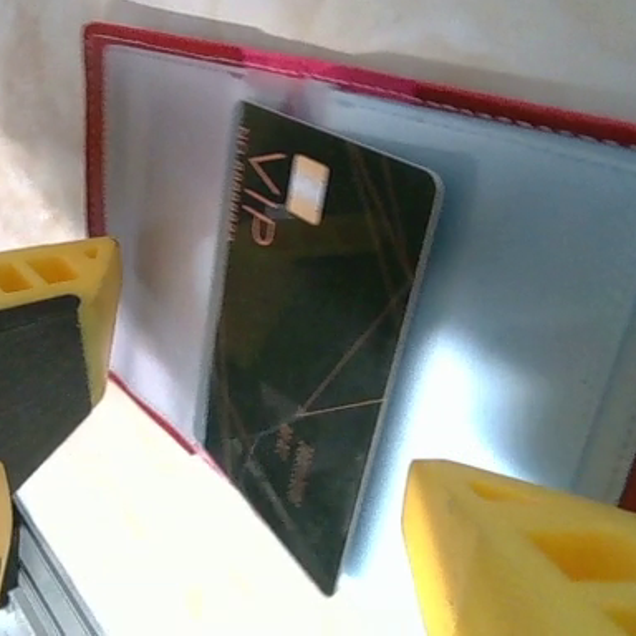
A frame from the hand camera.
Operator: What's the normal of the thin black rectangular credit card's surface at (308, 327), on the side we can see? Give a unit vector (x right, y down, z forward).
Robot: [-0.71, 0.20, -0.67]
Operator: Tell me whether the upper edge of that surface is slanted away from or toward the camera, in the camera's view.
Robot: toward the camera
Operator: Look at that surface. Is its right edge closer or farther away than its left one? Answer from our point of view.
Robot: closer
